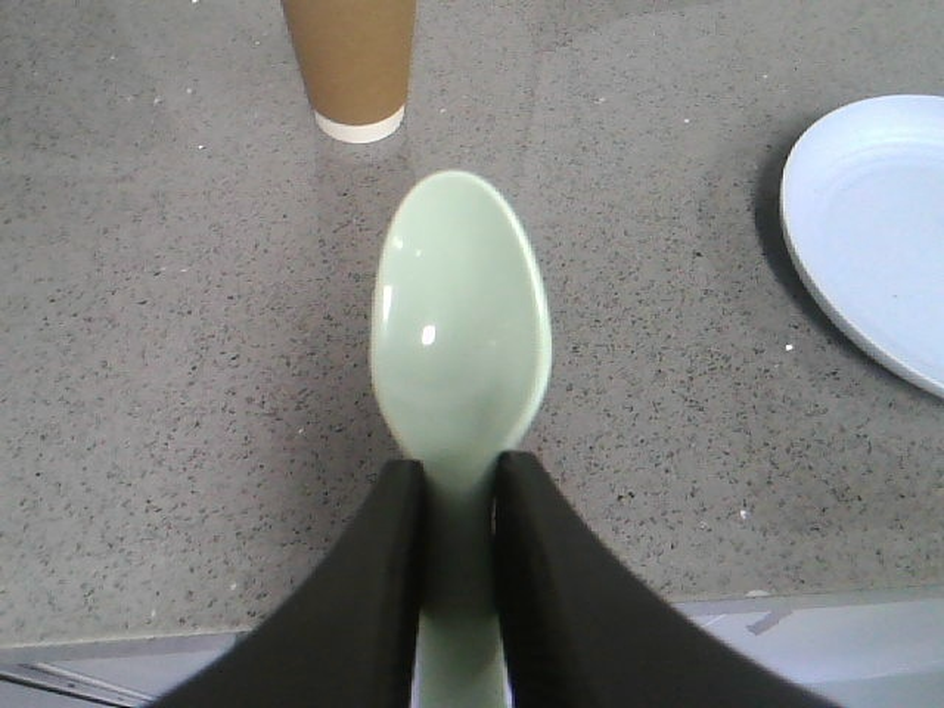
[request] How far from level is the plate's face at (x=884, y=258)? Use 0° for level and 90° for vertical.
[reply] 3 degrees
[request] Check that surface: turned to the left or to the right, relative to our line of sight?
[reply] Right
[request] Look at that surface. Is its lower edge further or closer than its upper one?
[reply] Closer
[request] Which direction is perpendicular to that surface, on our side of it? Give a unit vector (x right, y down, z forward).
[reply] (0.10, -0.47, -0.88)
